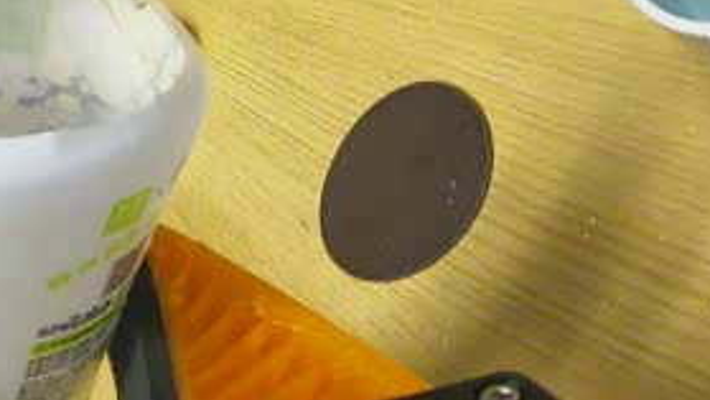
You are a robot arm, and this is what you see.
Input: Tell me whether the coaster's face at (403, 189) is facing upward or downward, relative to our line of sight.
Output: upward
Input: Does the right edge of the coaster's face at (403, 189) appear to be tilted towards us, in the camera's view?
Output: yes
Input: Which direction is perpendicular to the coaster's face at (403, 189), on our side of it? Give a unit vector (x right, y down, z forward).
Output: x=-0.64, y=-0.17, z=-0.75
